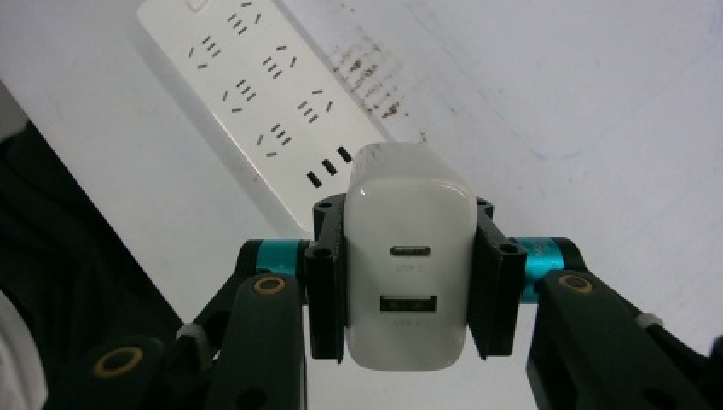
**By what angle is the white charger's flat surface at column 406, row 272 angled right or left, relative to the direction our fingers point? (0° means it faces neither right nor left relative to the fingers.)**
1° left.

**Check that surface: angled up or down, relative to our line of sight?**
Down.

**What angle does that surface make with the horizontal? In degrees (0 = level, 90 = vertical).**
17°.

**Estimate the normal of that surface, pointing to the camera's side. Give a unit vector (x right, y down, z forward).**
[-0.01, 0.28, -0.96]

